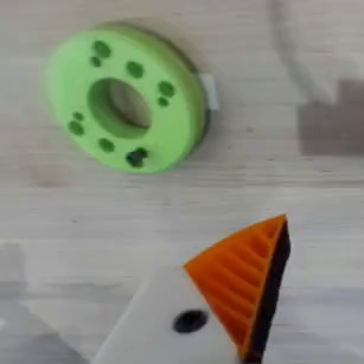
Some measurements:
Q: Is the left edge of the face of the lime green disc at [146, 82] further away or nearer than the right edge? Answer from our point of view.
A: Further away.
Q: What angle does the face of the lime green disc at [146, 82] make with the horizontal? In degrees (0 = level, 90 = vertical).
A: 1°.
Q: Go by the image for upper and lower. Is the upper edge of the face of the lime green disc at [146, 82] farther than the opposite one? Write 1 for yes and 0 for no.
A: 0
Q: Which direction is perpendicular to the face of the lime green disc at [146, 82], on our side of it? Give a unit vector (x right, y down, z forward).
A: [-0.43, 0.46, -0.78]
